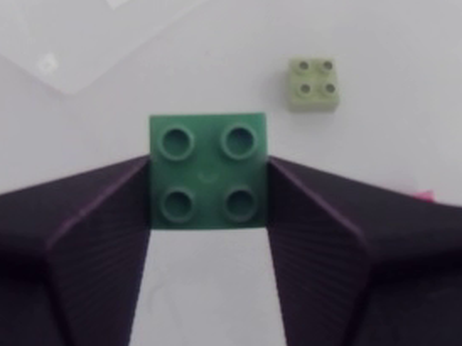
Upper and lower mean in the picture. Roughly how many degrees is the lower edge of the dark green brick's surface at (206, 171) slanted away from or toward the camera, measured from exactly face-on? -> 2 degrees toward
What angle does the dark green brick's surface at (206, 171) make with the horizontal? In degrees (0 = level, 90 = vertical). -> 10 degrees
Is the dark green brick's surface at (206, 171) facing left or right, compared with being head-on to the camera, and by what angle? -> 1 degree right
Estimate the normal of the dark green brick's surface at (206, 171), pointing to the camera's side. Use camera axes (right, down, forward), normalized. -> x=0.07, y=-0.03, z=-1.00
